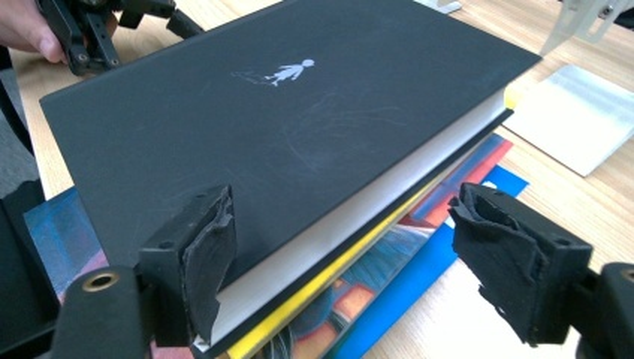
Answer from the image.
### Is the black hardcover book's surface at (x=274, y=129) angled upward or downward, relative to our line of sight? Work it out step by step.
Normal (right, down, forward): [-0.02, -0.59, -0.81]
Result: up

